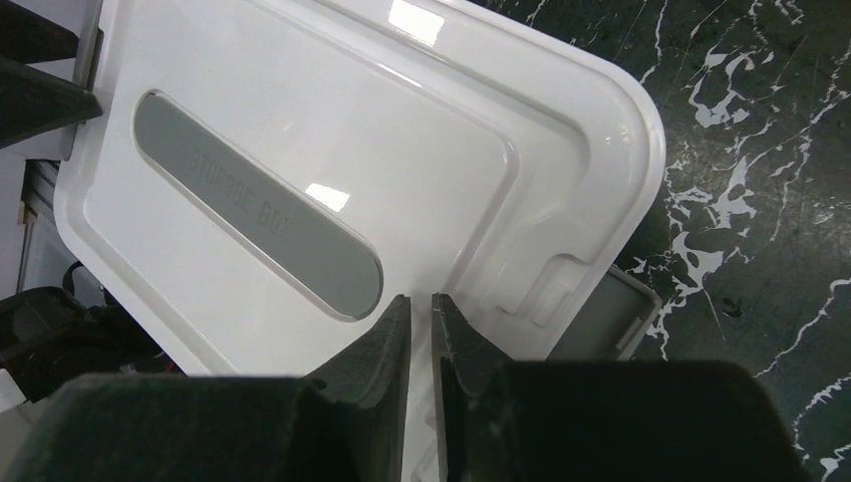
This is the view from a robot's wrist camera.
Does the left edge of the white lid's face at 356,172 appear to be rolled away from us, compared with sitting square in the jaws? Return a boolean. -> True
